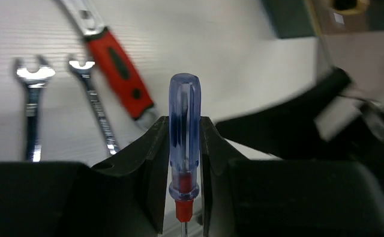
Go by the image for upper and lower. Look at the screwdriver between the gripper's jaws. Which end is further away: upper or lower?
The lower end.
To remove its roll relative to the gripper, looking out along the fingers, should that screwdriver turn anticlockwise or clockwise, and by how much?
Turn it anticlockwise by 2°.
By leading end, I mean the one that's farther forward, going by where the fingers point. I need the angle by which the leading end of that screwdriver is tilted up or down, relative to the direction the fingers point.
Up by 57°.
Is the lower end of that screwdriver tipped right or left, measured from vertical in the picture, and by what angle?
0°.
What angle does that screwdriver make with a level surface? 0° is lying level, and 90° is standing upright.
9°.
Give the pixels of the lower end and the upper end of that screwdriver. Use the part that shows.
(183, 236) and (184, 73)
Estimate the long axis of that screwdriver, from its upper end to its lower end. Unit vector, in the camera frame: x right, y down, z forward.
[-0.01, 0.92, 0.39]
